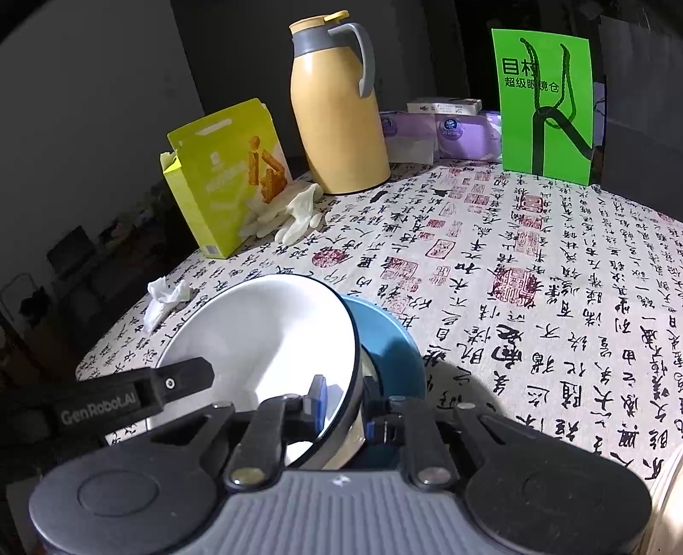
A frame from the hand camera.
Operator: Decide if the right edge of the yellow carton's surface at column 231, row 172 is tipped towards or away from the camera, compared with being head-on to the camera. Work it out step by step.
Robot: Normal (right, down, forward): [0.87, 0.03, -0.49]
Result: Away from the camera.
